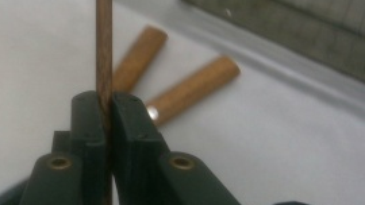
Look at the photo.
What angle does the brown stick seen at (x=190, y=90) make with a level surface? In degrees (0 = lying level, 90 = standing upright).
0°
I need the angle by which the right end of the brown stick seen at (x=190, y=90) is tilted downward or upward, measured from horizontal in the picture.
up by 33°
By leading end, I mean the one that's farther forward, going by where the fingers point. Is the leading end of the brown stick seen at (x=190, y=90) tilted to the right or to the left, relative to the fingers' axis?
right
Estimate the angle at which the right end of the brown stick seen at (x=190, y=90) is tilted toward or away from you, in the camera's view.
away by 31°
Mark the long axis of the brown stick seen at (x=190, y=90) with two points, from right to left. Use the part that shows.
(x=234, y=62) and (x=150, y=116)
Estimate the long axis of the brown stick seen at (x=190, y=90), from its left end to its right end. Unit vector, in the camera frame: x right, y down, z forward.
x=0.73, y=-0.50, z=0.47
